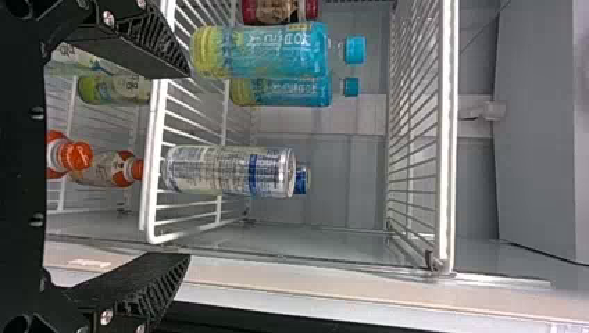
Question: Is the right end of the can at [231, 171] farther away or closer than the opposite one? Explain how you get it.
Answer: Ends: right [295, 173]; left [162, 169]
Axis, left to right (right, down, forward): [0.98, 0.03, -0.19]
Result: closer

